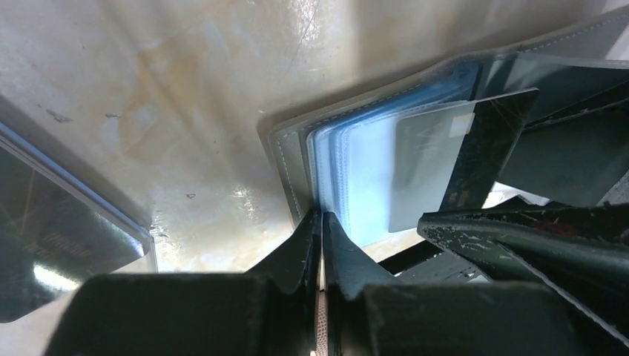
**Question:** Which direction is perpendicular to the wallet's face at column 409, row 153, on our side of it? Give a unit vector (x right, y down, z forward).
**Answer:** (0.23, 0.69, -0.69)

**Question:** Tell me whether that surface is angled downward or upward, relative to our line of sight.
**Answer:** down

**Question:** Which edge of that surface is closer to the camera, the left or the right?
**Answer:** the left edge

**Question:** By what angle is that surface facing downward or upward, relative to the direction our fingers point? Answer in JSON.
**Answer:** {"direction": "up", "degrees": 4}

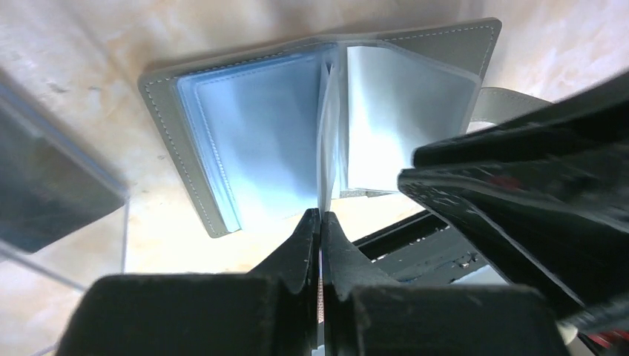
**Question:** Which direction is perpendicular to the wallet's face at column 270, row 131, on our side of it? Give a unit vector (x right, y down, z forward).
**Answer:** (0.29, 0.62, -0.73)

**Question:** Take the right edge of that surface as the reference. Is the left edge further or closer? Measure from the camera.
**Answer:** closer

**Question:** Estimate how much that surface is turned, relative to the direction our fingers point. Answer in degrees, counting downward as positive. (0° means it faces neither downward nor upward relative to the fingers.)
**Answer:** -9

